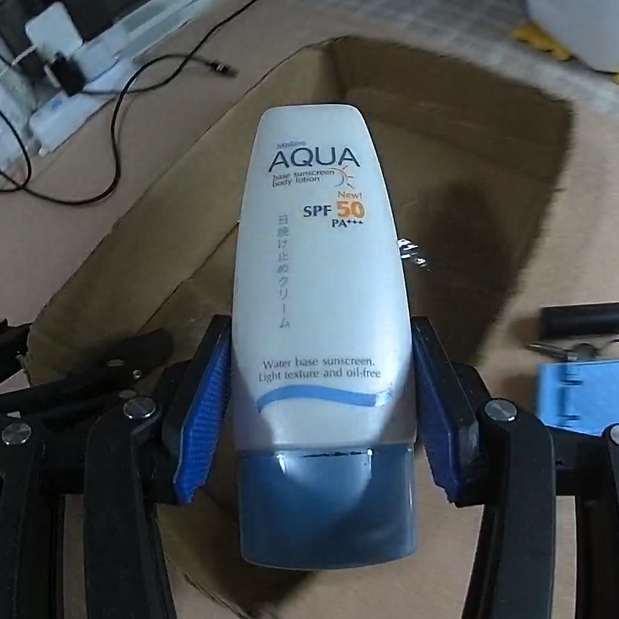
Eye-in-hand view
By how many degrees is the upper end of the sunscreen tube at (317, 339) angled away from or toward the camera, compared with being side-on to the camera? 20 deg away
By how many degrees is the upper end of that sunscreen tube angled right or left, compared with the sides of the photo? 2 deg left
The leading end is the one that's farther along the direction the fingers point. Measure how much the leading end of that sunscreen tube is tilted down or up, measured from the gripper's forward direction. 44 deg up
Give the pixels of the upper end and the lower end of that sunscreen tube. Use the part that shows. (308, 105) and (327, 568)
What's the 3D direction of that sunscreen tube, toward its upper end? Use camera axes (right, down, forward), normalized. x=-0.03, y=-0.95, z=0.32
